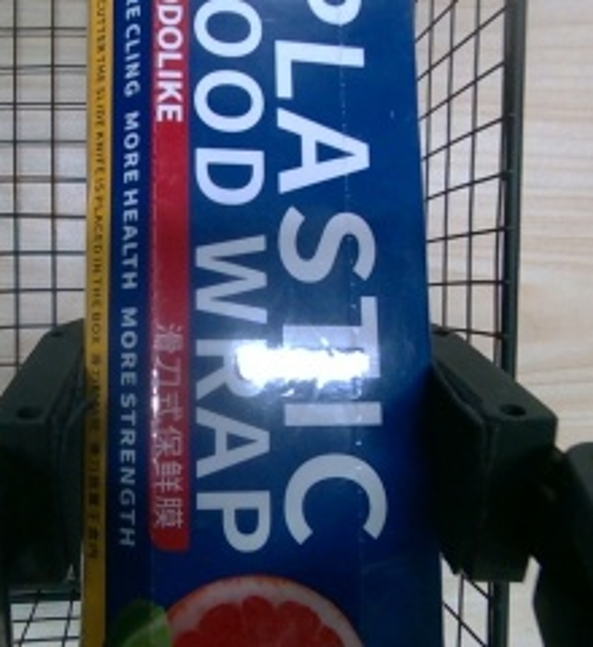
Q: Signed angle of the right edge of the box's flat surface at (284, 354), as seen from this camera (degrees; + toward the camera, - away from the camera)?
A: -17
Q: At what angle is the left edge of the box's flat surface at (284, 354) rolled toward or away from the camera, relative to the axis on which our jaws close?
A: 7 degrees toward the camera
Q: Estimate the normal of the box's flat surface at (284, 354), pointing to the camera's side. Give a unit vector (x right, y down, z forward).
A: [0.30, -0.17, -0.94]
